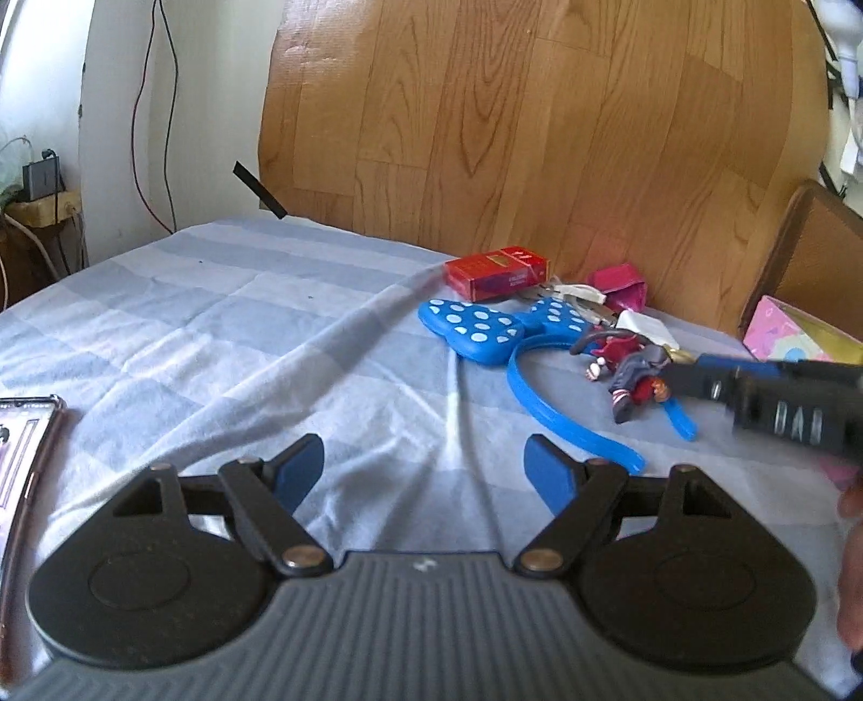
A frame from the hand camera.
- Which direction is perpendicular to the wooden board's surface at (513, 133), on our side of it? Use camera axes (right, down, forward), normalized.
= x=-0.16, y=0.53, z=-0.83
